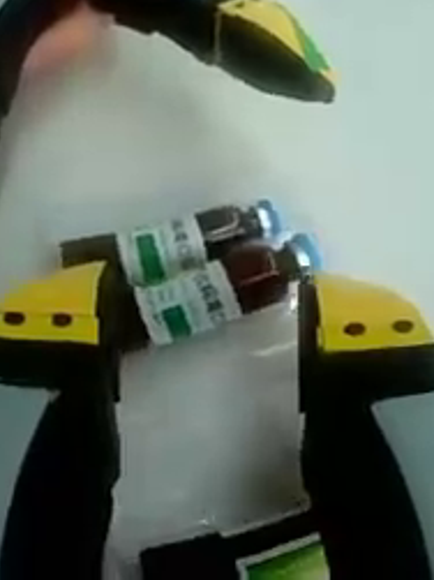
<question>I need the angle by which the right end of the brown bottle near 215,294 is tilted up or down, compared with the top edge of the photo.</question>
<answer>up by 22°</answer>
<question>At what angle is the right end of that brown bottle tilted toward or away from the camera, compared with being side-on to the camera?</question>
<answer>away by 11°</answer>
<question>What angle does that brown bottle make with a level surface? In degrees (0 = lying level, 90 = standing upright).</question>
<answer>1°</answer>
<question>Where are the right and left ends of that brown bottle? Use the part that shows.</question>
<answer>315,249 and 112,332</answer>
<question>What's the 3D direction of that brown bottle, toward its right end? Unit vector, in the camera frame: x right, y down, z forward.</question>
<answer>x=0.90, y=-0.39, z=0.19</answer>
